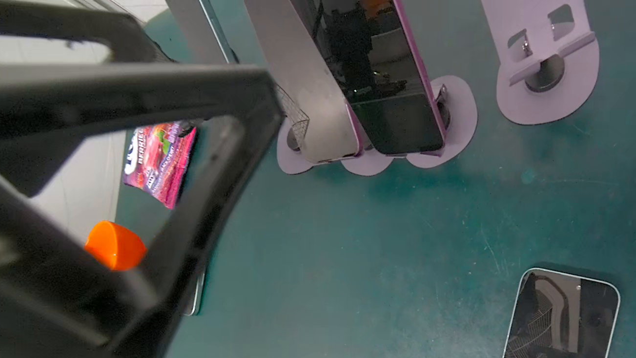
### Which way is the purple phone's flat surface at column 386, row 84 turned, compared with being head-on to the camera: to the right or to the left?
left

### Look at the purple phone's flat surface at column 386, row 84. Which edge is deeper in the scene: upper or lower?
lower

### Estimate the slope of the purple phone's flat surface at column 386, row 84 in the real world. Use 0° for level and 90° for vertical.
68 deg

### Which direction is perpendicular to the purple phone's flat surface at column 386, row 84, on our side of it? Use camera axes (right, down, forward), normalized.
(-0.43, 0.75, -0.50)

